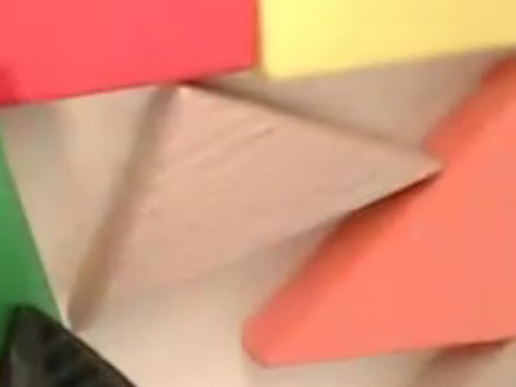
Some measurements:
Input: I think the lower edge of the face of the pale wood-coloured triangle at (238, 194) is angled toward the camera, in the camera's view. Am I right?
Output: no
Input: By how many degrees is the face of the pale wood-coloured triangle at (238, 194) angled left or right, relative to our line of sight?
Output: right by 14°
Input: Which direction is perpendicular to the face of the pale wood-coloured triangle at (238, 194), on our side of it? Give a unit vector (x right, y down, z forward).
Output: [0.24, 0.38, -0.89]
